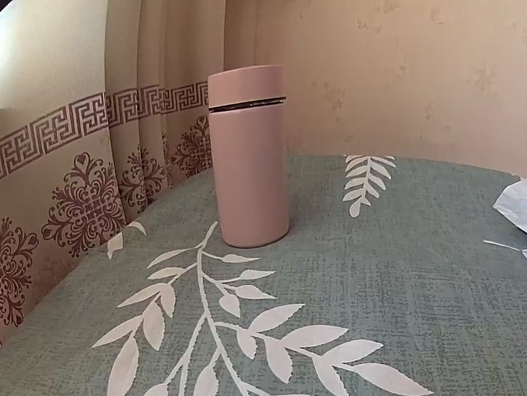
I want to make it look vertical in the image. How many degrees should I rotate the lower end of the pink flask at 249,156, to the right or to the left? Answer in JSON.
{"turn": "left", "degrees": 5}
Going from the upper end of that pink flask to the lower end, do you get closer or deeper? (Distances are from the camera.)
Deeper.
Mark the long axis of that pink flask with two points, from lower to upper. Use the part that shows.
260,246 and 244,67
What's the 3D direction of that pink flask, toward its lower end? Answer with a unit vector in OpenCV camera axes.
(0.13, 0.93, 0.33)
